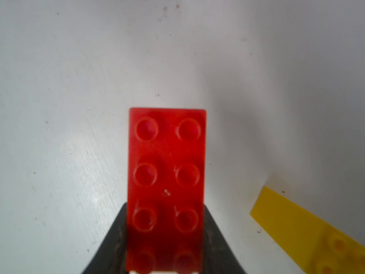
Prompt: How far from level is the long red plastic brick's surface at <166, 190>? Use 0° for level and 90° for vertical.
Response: 5°.

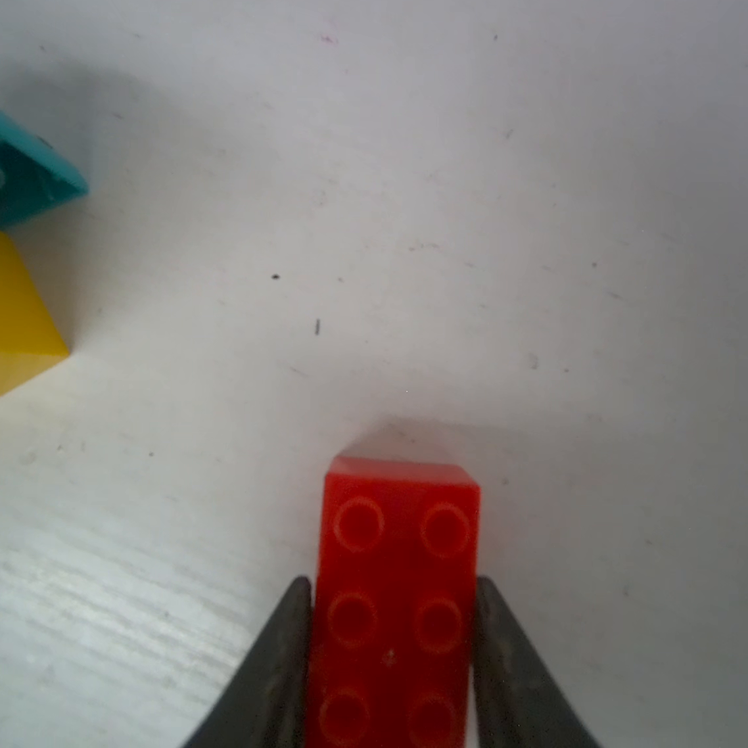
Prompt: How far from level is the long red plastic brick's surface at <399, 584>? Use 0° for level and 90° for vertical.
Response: 1°.

